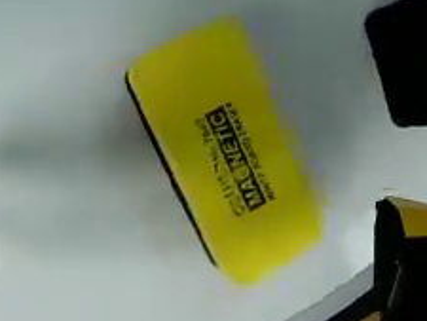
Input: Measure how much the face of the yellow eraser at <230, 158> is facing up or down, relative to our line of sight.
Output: Down by 5°
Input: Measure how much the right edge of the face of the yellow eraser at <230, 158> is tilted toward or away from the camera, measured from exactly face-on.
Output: Away by 20°
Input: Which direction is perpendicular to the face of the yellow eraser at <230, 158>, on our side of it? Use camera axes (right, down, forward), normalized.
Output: (0.30, 0.09, -0.95)
